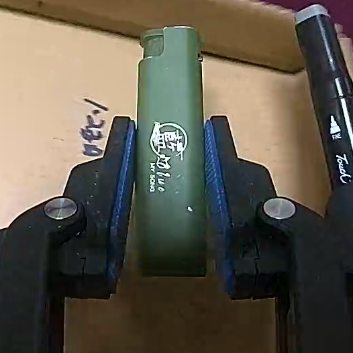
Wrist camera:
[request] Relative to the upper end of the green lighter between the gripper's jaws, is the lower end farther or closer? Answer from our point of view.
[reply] closer
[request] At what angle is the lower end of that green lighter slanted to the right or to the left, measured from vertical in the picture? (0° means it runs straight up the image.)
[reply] 1 degree right
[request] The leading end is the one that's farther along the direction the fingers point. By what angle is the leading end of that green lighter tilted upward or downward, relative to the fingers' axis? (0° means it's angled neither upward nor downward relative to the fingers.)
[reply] 44 degrees up
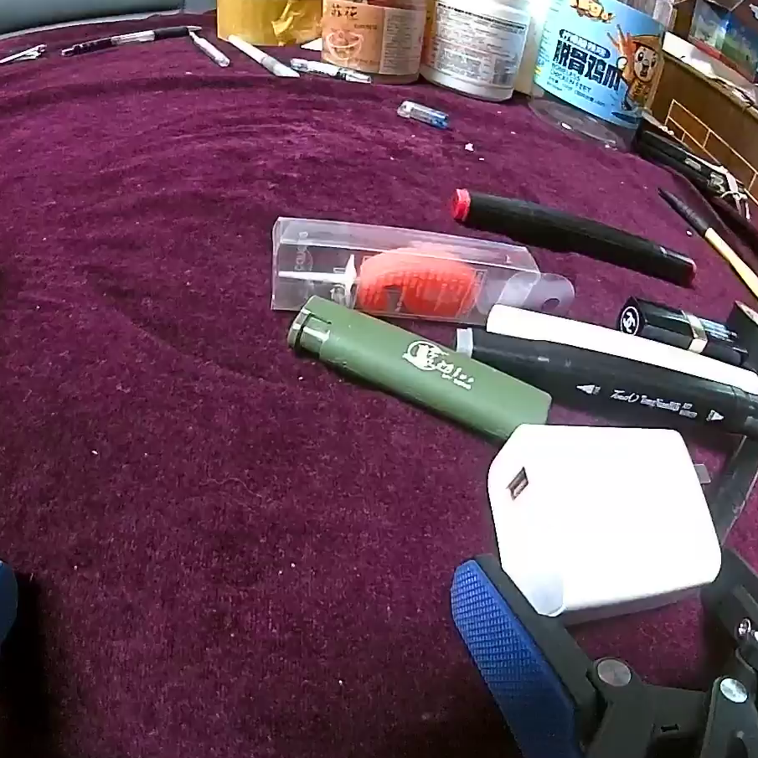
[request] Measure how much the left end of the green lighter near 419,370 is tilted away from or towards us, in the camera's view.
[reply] 3 degrees away
